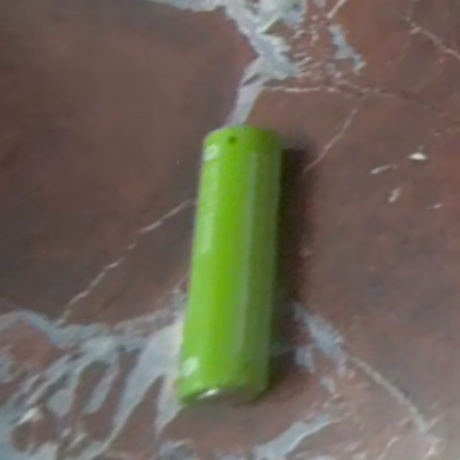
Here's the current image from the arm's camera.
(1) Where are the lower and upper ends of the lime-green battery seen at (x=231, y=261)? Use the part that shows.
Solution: (x=218, y=404) and (x=244, y=125)
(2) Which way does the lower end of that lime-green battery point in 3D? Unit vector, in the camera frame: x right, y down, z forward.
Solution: [-0.02, 0.92, -0.40]
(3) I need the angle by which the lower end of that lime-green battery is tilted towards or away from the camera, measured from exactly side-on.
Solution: towards the camera by 22 degrees
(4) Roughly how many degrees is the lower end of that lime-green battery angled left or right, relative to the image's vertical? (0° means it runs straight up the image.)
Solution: left by 5 degrees
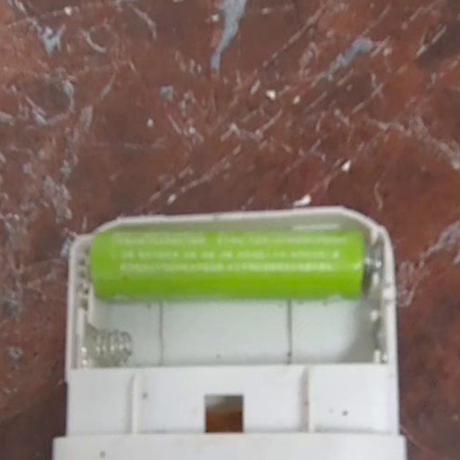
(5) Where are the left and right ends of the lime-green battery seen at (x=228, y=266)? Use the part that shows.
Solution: (x=89, y=266) and (x=367, y=266)
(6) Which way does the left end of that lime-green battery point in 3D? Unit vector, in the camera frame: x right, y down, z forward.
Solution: [-1.00, 0.01, 0.09]
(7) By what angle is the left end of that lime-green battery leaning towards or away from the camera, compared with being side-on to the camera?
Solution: away from the camera by 6 degrees
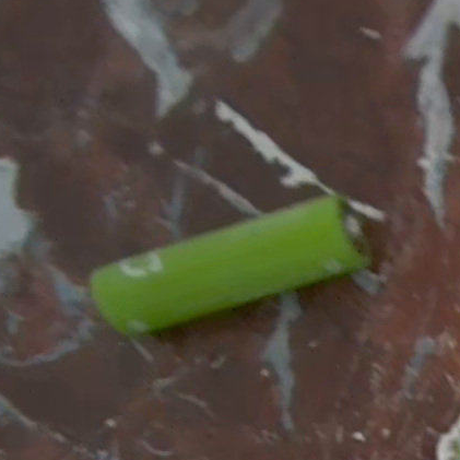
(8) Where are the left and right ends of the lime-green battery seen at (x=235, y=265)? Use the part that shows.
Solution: (x=100, y=311) and (x=358, y=223)
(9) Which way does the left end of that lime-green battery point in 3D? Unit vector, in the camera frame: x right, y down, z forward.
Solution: [-0.84, 0.36, 0.41]
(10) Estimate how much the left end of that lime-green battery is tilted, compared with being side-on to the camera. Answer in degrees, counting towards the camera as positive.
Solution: -25
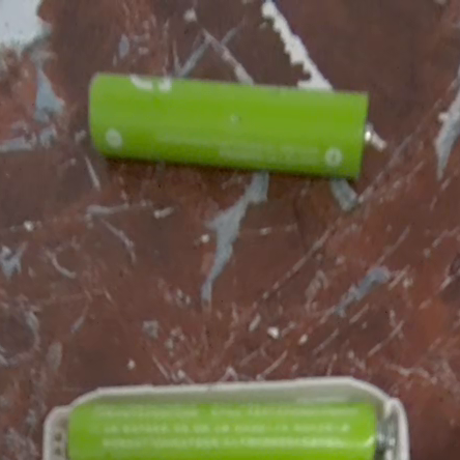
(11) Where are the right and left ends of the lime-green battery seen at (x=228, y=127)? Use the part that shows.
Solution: (x=364, y=143) and (x=89, y=111)
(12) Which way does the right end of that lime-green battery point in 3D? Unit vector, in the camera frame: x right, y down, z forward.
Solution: [0.98, 0.11, -0.14]
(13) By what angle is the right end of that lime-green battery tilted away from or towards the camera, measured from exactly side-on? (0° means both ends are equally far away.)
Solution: towards the camera by 9 degrees
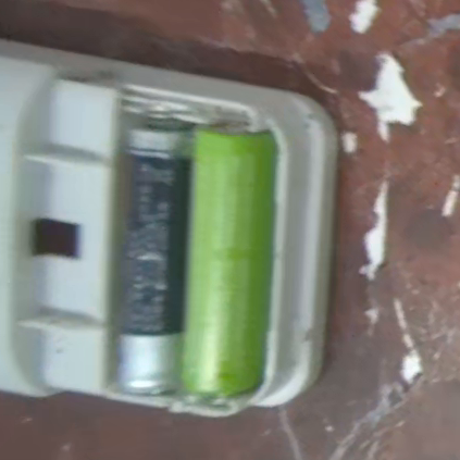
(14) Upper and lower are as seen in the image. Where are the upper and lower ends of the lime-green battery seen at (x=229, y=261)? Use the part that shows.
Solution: (x=234, y=125) and (x=224, y=400)
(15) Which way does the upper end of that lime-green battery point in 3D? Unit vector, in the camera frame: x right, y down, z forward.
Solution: [-0.01, -0.96, -0.29]
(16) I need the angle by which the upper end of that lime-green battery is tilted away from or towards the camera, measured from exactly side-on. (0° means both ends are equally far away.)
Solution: towards the camera by 19 degrees
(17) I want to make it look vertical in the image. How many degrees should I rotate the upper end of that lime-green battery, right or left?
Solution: turn it left by 2 degrees
